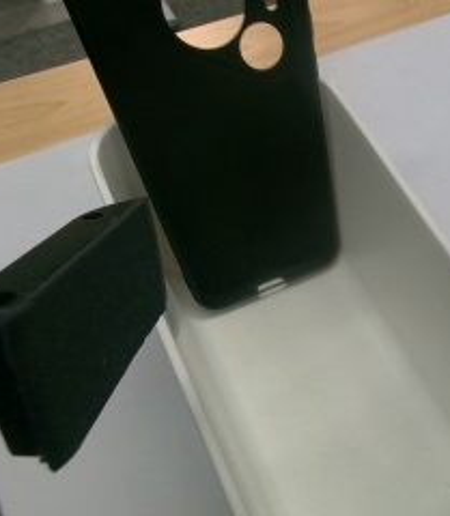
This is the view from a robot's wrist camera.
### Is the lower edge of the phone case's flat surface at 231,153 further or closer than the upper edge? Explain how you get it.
Normal (right, down, forward): x=0.24, y=0.54, z=-0.81
Result: Further.

